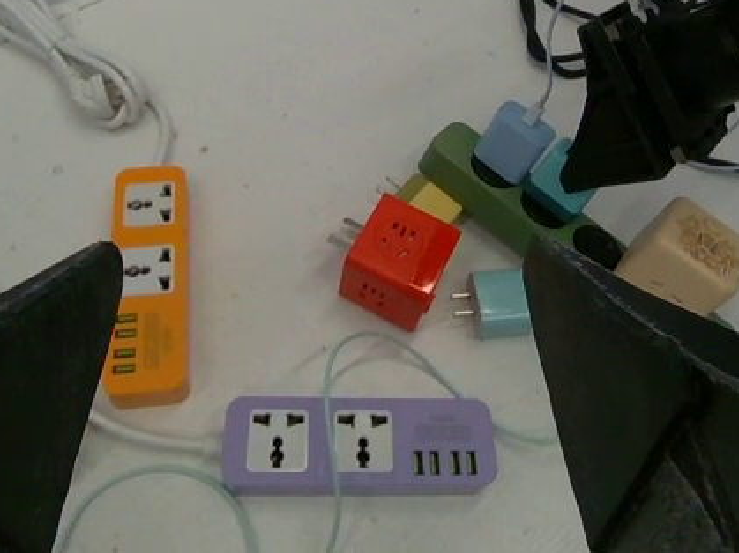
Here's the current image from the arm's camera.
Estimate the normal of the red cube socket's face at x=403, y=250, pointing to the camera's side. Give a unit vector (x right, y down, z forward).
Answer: x=0.12, y=-0.40, z=-0.91
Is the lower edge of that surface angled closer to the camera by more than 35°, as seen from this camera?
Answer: nope
